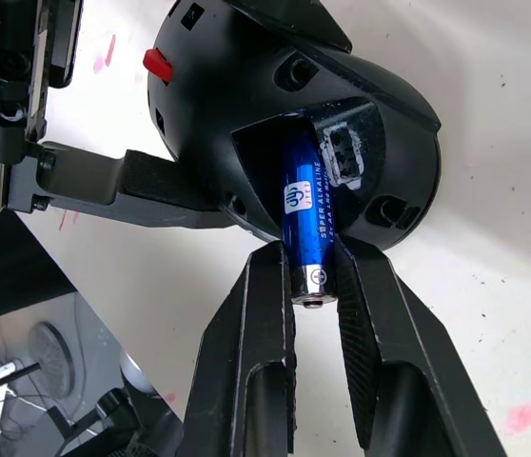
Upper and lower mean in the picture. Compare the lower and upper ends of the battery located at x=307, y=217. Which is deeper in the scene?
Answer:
the upper end
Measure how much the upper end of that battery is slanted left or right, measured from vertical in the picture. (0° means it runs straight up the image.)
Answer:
left by 4 degrees
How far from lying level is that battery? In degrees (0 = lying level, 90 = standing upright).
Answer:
25 degrees
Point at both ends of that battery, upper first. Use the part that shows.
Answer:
x=300, y=127 and x=314, y=307
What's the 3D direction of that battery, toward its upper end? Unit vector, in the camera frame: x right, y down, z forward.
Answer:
[-0.03, -0.94, 0.33]
